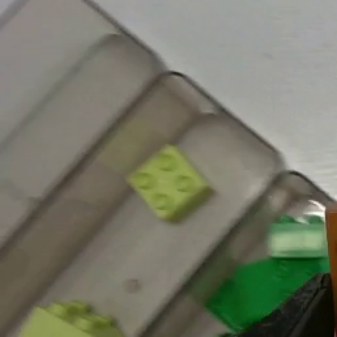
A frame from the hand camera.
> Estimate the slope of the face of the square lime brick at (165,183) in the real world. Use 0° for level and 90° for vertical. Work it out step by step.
Normal (right, down, forward): x=-0.35, y=-0.15, z=-0.93
Up: x=-0.36, y=-0.20, z=-0.91
Result: 3 degrees
